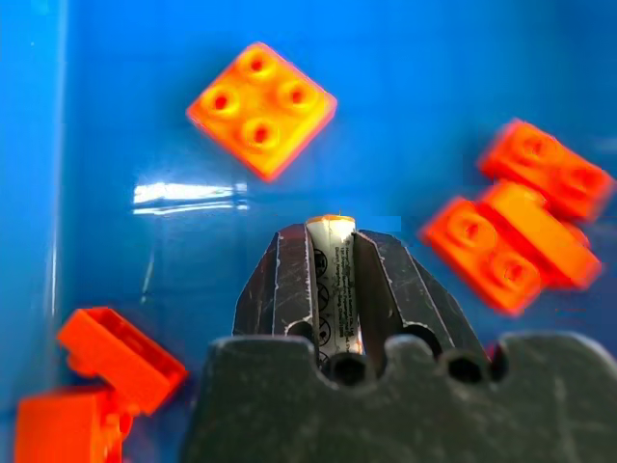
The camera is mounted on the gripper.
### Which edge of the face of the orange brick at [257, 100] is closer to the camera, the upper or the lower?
the lower edge

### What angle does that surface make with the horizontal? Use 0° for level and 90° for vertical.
5 deg

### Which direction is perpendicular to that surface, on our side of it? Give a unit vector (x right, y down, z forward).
(-0.04, -0.24, -0.97)

